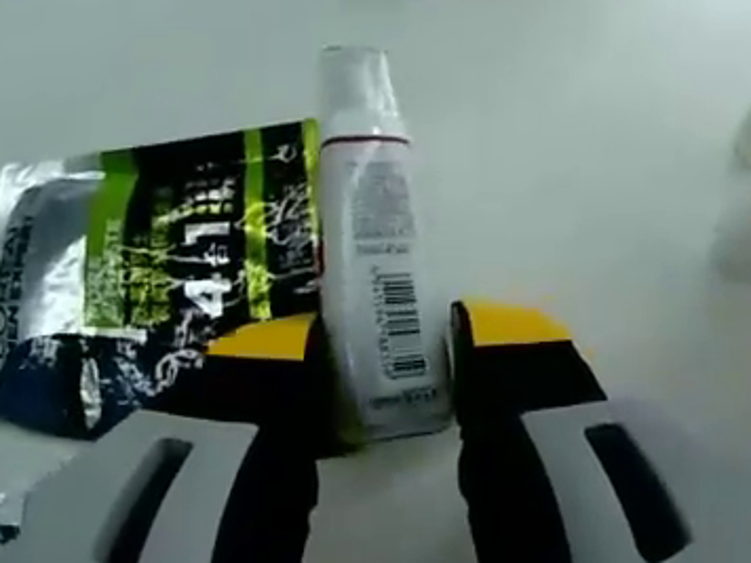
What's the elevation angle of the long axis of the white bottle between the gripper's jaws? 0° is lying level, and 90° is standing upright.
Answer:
1°
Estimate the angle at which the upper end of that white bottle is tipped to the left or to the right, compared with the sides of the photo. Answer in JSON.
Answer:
{"direction": "left", "degrees": 7}
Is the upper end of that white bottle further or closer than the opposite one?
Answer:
further
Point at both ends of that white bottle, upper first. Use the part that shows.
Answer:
350,46 and 395,437
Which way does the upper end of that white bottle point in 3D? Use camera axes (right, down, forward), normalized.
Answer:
[-0.11, -0.96, 0.27]
